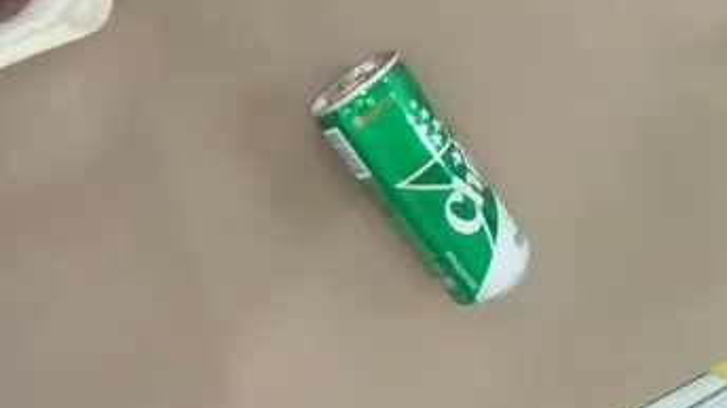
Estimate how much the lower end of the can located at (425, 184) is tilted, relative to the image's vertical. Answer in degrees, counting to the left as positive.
-36
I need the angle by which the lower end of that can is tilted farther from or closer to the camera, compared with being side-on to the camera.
20° farther
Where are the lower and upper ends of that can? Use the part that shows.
(506, 293) and (346, 73)
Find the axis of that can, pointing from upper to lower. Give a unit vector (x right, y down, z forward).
x=0.59, y=0.75, z=0.30
